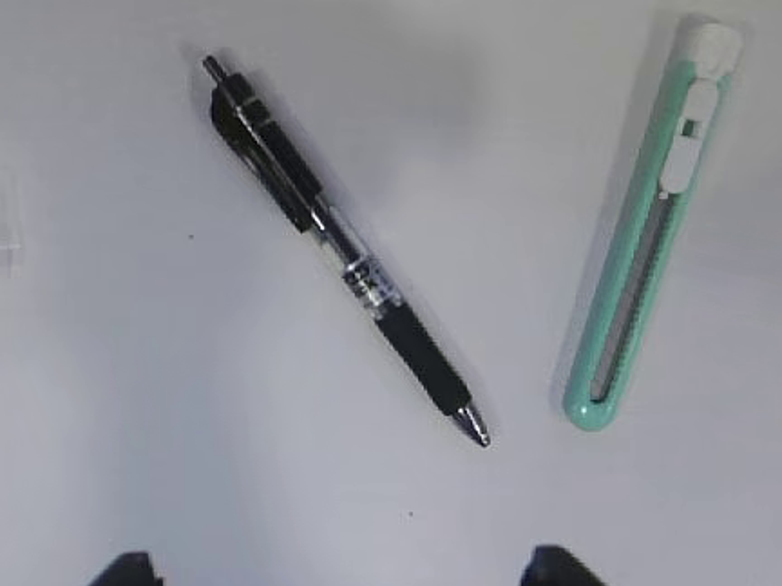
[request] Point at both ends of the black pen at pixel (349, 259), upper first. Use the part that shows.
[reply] (200, 62) and (489, 443)
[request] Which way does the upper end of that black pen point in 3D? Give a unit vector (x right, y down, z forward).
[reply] [-0.60, -0.79, -0.09]
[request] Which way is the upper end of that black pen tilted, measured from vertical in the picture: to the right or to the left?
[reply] Left.
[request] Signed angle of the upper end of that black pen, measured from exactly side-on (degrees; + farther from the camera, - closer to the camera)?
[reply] -2
